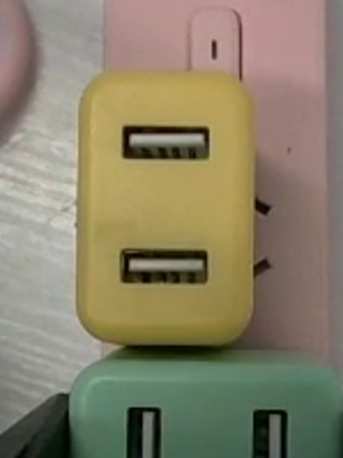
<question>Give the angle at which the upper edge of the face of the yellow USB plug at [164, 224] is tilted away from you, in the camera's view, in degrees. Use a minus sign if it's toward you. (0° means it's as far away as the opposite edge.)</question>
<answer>3</answer>
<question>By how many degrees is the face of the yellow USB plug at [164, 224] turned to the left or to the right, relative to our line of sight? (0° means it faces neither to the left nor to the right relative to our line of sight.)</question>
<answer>Left by 4°.</answer>
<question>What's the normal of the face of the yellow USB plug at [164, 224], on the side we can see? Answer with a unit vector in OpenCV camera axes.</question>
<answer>(-0.06, -0.05, -1.00)</answer>
